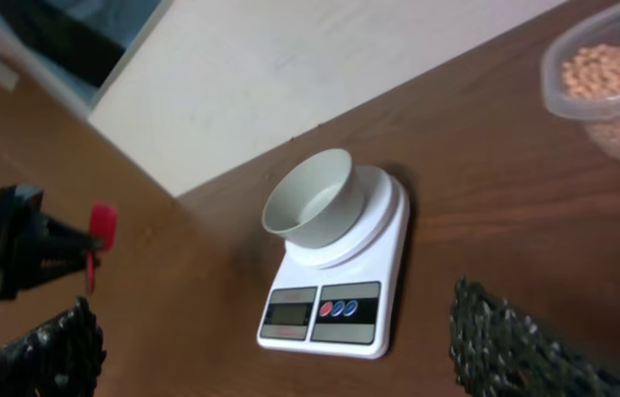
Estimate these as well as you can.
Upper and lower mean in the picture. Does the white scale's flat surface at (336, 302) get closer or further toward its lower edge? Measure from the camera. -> Closer
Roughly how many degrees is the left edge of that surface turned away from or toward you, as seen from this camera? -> Away by 38°
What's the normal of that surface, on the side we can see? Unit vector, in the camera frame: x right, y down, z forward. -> [-0.63, -0.55, -0.55]
